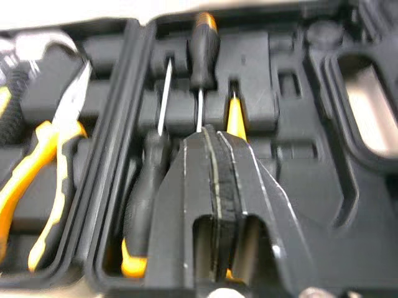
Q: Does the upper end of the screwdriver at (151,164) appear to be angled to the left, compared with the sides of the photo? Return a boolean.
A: False
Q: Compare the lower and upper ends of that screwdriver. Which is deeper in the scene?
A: Upper.
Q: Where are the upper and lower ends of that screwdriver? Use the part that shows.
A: (174,60) and (127,277)
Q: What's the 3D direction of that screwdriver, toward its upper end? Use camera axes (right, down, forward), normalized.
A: (0.10, -0.86, 0.51)
